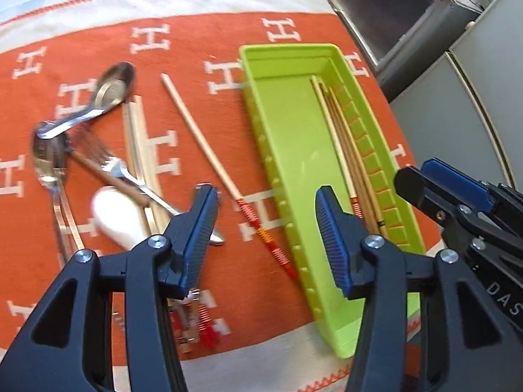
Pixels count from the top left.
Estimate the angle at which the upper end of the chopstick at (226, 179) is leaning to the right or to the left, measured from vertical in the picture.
33 degrees left
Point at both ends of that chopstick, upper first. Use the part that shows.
(163, 73) and (297, 279)
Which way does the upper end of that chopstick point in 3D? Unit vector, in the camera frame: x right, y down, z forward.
x=-0.56, y=-0.83, z=0.02
